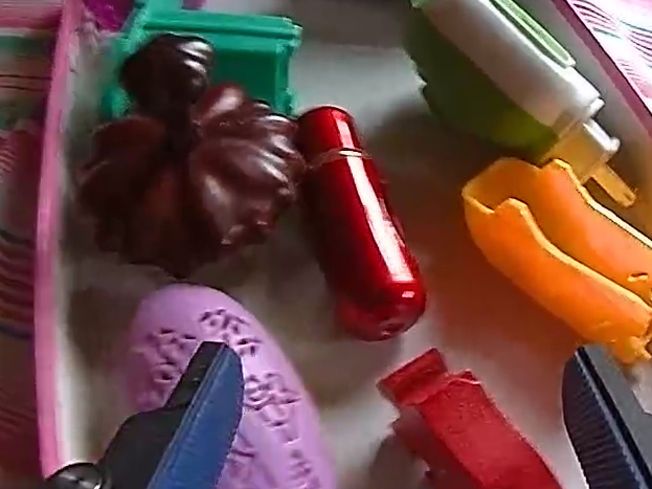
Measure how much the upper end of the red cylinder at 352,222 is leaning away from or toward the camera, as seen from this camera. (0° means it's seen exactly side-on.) 28 degrees away
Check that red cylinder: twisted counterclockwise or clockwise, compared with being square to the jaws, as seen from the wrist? Counterclockwise
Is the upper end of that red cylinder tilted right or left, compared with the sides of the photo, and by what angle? 16 degrees left
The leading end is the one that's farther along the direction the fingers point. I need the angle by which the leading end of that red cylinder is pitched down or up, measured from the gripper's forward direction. 44 degrees up
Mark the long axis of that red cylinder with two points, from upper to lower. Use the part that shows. 319,107 and 386,338
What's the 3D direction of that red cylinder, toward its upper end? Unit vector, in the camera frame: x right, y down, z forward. (-0.23, -0.87, 0.43)
